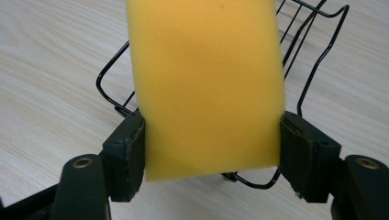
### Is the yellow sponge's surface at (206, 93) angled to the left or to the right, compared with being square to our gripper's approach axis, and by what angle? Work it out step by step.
Normal (right, down, forward): [0.02, 0.09, -1.00]
Fingers: [-0.01, -0.31, 0.95]
Result: Right by 1°.

